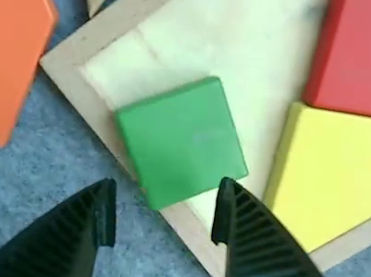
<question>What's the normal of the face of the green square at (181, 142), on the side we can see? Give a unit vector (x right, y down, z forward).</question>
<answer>(0.12, 0.30, -0.95)</answer>
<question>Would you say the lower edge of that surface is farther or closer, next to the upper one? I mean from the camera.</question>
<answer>Farther</answer>
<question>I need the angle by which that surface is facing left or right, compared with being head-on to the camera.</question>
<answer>7° right</answer>
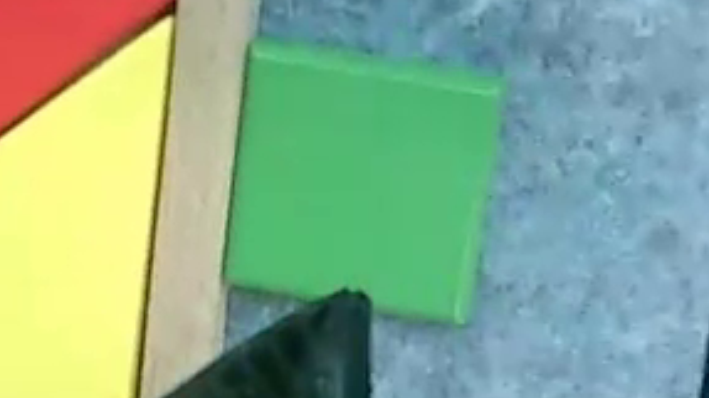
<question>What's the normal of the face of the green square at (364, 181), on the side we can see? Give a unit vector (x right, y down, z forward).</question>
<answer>(-0.16, 0.28, -0.95)</answer>
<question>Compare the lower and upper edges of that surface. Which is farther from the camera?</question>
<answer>The lower edge</answer>
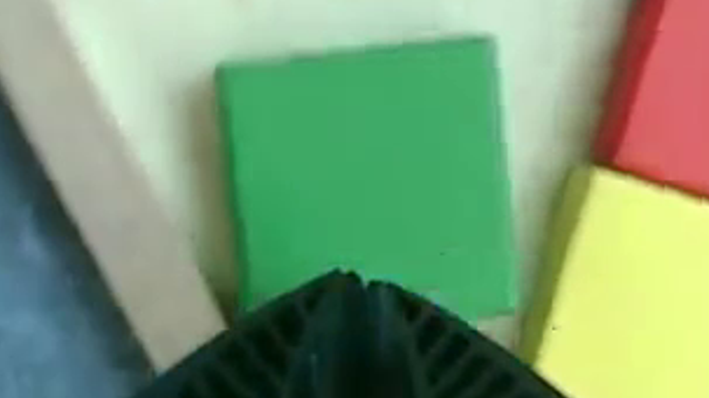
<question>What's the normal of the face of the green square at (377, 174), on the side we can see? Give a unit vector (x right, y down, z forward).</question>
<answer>(0.08, 0.09, -0.99)</answer>
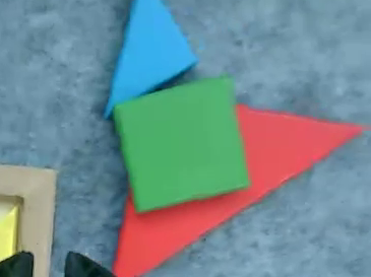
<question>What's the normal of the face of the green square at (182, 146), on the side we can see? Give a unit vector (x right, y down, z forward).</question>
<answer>(0.12, -0.04, -0.99)</answer>
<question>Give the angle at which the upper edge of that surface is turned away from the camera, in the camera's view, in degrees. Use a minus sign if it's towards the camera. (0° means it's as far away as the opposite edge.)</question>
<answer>1</answer>
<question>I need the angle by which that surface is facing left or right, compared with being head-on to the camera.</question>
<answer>7° right</answer>
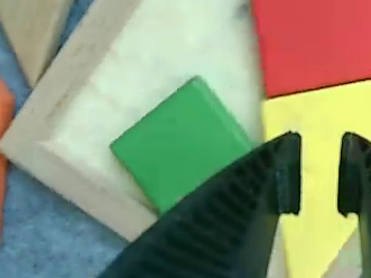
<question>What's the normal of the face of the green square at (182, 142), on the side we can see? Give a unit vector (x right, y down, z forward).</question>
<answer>(-0.27, 0.19, -0.94)</answer>
